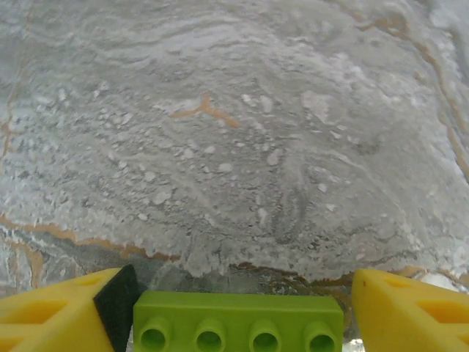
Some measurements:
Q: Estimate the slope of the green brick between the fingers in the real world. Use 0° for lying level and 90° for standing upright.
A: 2°
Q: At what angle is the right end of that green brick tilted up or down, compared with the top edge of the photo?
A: Down by 2°
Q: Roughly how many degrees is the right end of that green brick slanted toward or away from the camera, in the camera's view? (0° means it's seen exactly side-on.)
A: Toward by 3°
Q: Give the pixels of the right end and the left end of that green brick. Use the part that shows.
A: [344, 323] and [132, 316]
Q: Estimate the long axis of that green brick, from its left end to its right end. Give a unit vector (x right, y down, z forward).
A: (1.00, 0.01, -0.06)
